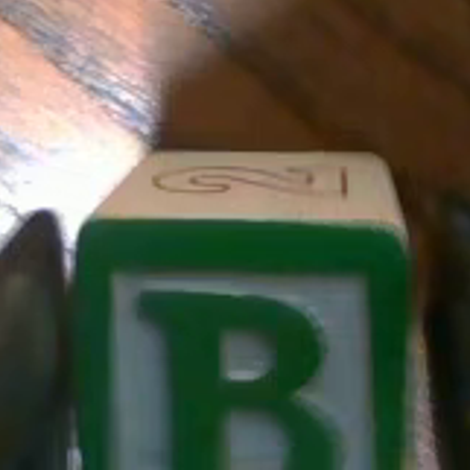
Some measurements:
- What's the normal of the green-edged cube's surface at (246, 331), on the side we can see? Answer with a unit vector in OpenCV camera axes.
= (-0.04, 0.25, -0.97)
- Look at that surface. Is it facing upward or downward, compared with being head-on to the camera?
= down
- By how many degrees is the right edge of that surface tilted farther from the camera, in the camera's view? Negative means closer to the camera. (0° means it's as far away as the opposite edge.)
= -2
